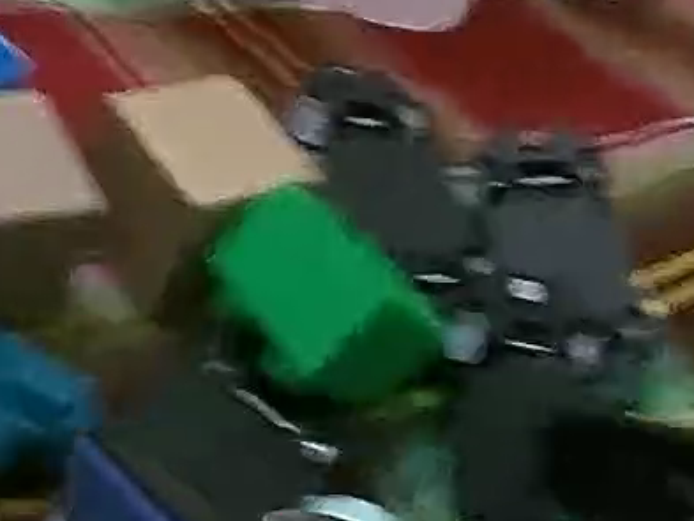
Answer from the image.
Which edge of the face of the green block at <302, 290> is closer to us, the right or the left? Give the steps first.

Normal (right, down, forward): [-0.28, -0.25, -0.93]
Result: right

